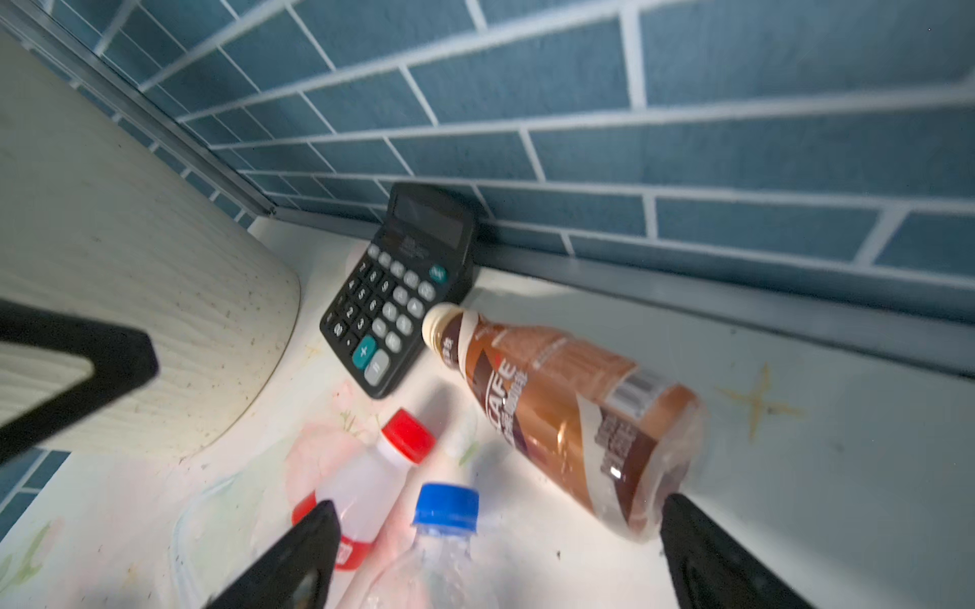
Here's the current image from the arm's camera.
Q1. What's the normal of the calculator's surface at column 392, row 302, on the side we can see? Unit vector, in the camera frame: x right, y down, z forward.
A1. [-0.50, -0.40, -0.77]

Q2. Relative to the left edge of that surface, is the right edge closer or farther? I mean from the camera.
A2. closer

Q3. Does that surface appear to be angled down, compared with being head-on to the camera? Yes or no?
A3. no

